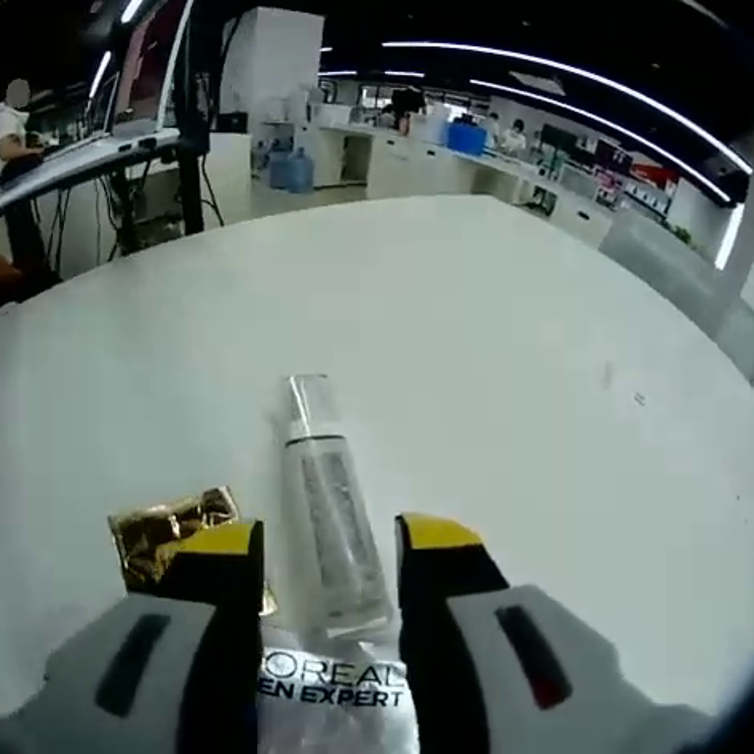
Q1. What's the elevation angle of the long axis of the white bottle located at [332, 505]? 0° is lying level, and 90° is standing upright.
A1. 2 degrees

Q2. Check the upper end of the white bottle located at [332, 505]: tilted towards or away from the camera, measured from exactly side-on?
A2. away from the camera

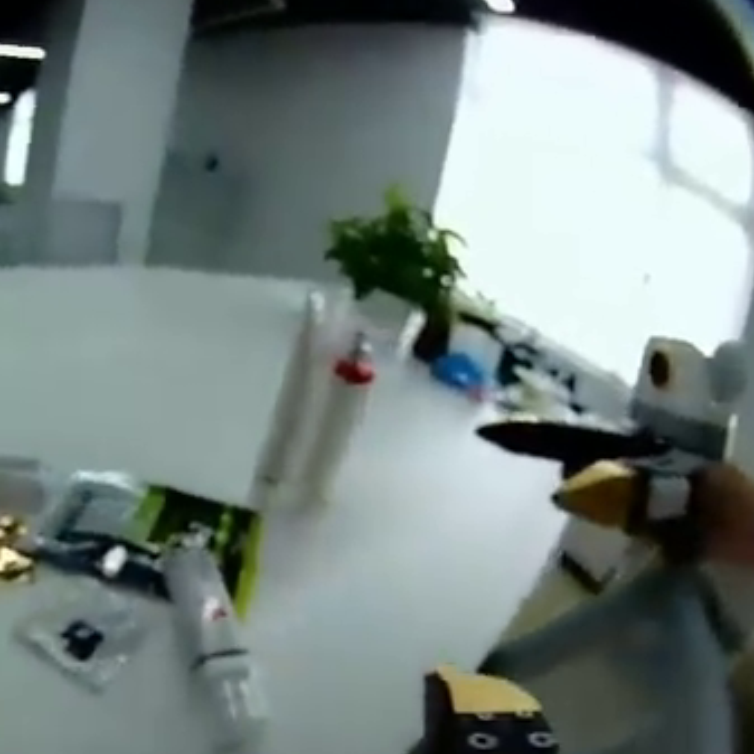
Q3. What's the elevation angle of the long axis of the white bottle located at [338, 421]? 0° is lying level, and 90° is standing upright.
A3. 86 degrees

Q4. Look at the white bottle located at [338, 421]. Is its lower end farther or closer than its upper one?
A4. farther

